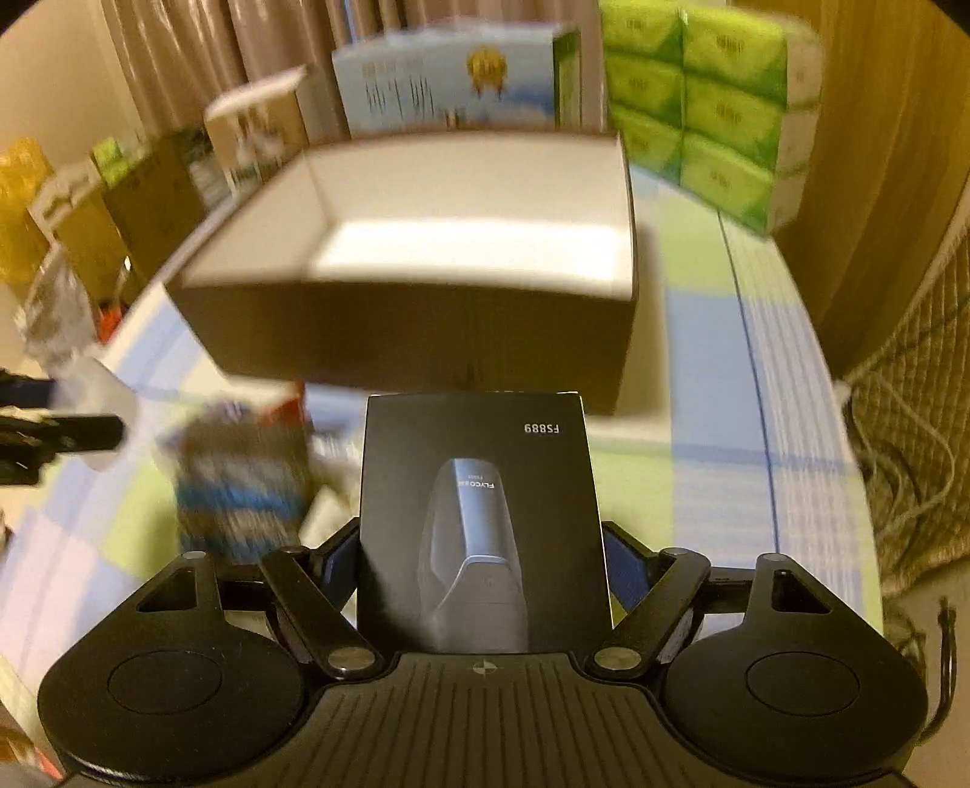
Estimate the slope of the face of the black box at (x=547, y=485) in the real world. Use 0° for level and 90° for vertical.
8 degrees
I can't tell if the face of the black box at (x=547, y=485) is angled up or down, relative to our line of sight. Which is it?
up
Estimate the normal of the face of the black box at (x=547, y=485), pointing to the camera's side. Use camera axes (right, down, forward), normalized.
x=0.02, y=-0.52, z=-0.85
